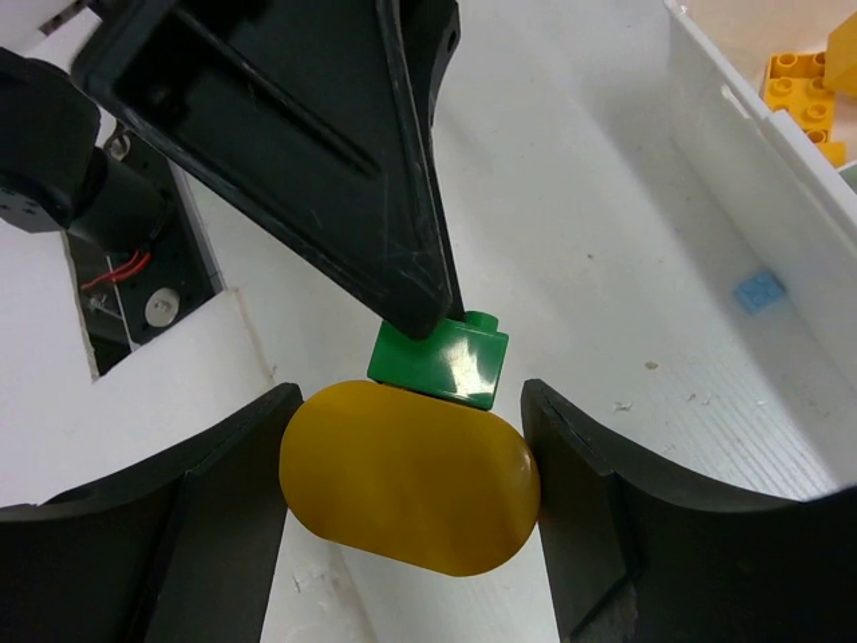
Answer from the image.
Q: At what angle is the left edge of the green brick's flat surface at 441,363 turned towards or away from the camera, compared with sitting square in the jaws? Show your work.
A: Normal (right, down, forward): x=-0.04, y=-0.23, z=-0.97
Line between the fingertips: x=1.00, y=-0.01, z=-0.01
Result: away by 2 degrees
